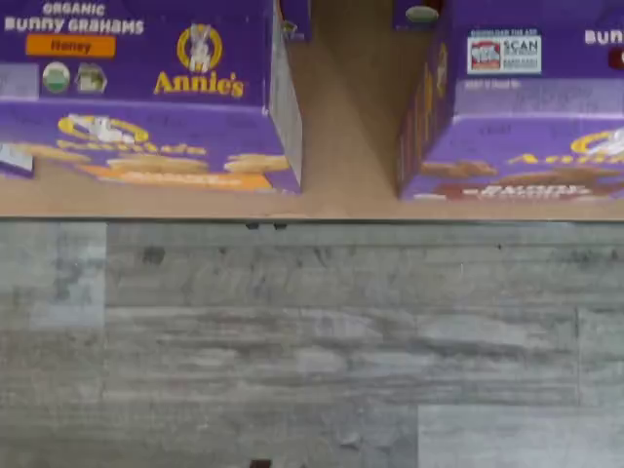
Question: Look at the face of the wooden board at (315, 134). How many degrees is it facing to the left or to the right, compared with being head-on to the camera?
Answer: 2° left.

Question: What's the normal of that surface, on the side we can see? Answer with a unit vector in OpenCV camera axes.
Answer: [-0.03, -0.05, -1.00]

